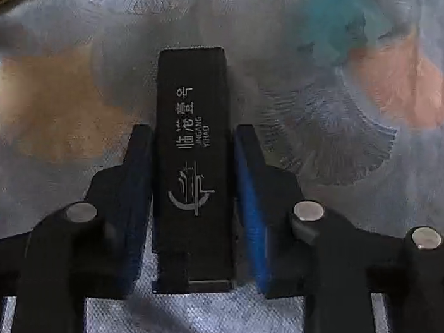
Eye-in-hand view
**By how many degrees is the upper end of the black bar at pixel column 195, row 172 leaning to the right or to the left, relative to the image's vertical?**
Left by 1°.

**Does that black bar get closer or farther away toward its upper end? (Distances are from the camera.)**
Farther away.

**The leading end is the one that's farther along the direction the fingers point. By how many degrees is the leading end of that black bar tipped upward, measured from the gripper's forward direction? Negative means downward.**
41

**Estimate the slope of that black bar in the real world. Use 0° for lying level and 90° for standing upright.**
1°.

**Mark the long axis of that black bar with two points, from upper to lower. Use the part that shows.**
column 193, row 47 and column 196, row 294

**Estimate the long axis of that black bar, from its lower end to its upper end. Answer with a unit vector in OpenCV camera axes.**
(-0.04, -0.97, 0.26)

